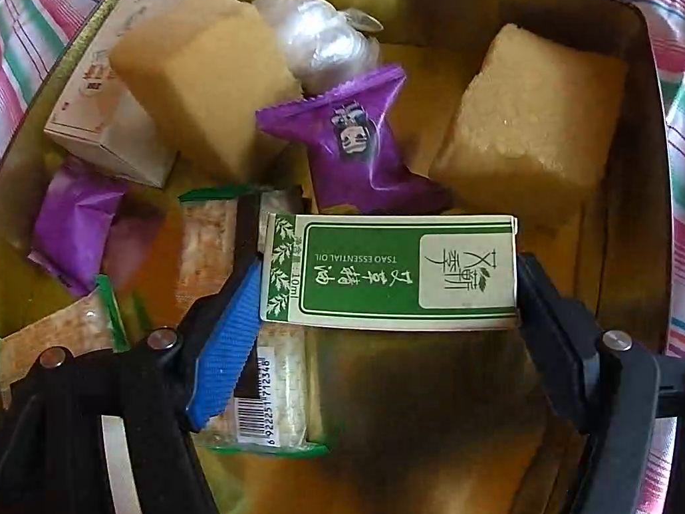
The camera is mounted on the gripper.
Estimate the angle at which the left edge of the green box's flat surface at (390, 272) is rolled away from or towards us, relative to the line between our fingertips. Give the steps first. Normal (right, down, forward): x=-0.20, y=-0.20, z=-0.96
Line between the fingertips: x=0.99, y=0.02, z=-0.11
Result: 6 degrees away from us
